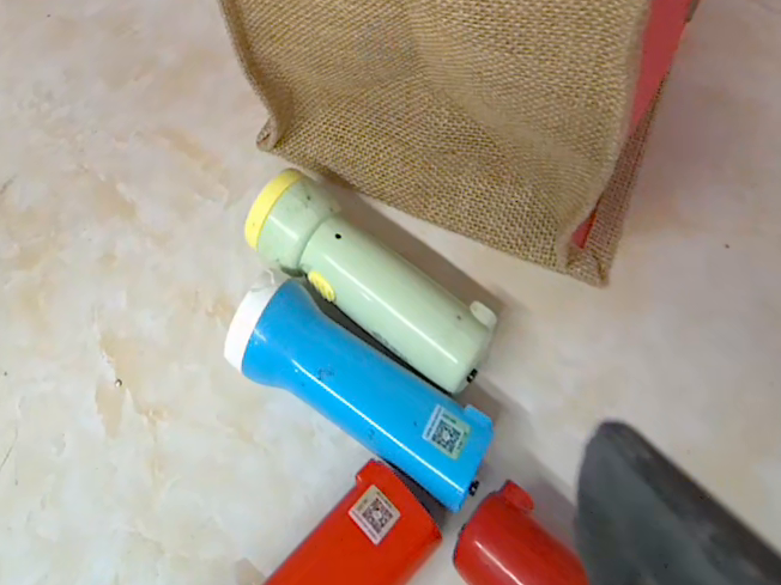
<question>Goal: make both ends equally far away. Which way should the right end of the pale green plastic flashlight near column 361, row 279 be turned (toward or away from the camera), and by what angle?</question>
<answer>turn it away from the camera by 12 degrees</answer>
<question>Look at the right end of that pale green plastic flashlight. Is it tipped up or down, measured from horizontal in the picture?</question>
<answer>down</answer>
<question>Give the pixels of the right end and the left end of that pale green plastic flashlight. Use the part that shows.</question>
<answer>column 475, row 372 and column 259, row 195</answer>
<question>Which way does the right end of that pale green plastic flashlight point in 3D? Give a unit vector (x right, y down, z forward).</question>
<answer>(0.80, 0.58, -0.17)</answer>
